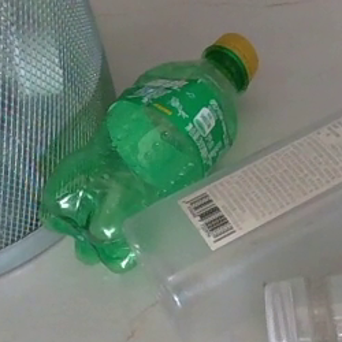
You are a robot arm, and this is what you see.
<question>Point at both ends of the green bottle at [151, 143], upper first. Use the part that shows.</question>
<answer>[251, 43] and [57, 239]</answer>
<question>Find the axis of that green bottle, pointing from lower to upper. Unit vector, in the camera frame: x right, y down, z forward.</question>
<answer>(0.61, -0.63, 0.48)</answer>
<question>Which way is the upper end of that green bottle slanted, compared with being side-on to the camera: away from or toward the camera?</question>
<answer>Away from the camera.</answer>
